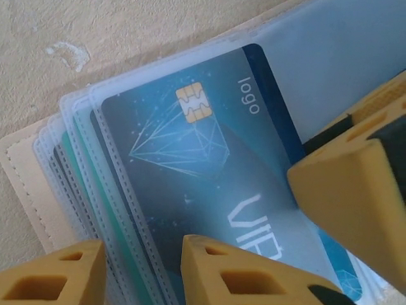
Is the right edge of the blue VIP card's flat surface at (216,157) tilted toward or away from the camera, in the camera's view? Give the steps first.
Normal (right, down, forward): [0.25, 0.00, -0.97]
Result: Away from the camera
